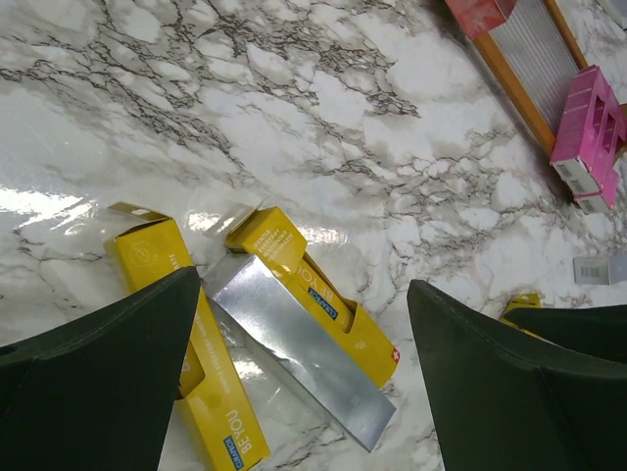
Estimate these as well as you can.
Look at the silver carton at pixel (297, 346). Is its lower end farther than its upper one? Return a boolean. True
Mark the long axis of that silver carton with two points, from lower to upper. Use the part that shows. (381, 438) and (220, 261)
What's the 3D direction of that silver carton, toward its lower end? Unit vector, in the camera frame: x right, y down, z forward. (0.57, 0.75, 0.35)
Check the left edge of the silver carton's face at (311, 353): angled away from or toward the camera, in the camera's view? Toward.
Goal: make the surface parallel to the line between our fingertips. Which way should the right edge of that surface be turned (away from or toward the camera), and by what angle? Turn it toward the camera by 34 degrees.
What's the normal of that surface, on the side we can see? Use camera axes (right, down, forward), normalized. (0.54, -0.04, -0.84)
